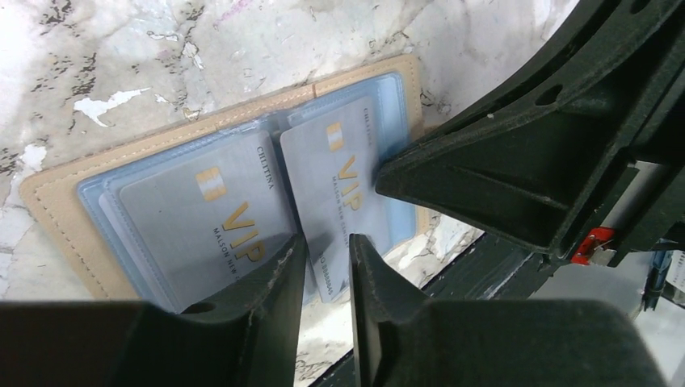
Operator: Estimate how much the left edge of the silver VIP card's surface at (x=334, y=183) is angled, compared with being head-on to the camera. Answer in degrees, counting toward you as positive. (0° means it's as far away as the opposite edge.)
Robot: 38
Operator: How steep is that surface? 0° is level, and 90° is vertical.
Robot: 5 degrees.
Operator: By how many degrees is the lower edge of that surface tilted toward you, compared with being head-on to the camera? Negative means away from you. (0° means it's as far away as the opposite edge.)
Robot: -14
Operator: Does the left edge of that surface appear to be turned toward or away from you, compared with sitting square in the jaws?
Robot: Toward me.
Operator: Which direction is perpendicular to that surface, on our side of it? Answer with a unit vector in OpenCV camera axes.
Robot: x=0.63, y=0.22, z=-0.75
